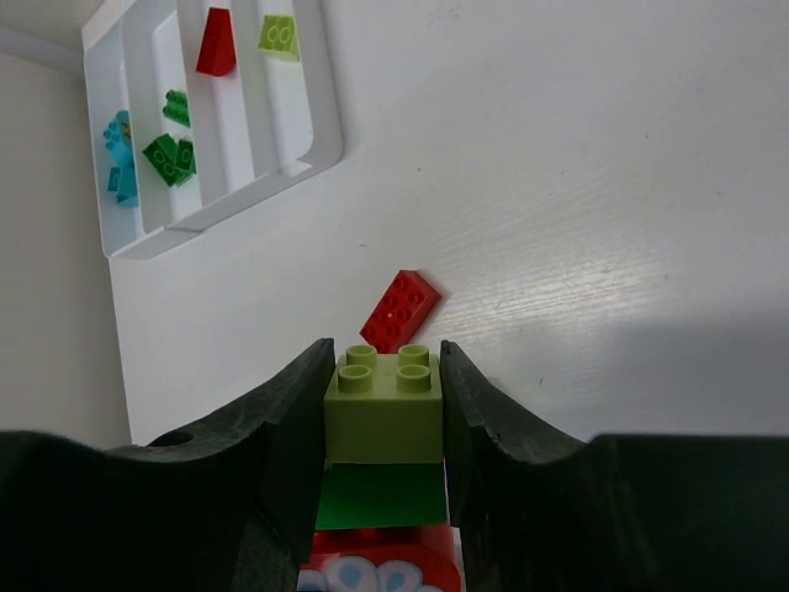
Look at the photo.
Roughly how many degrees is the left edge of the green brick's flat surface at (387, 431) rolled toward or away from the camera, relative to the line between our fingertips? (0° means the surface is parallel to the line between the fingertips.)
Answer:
Away by 1 deg
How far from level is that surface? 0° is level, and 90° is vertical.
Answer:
34 deg
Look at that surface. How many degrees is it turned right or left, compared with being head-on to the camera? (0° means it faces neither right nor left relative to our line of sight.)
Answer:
Left by 4 deg
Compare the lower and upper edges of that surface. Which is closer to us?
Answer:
Upper
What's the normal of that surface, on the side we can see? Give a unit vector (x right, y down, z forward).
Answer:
(-0.05, 0.21, -0.98)
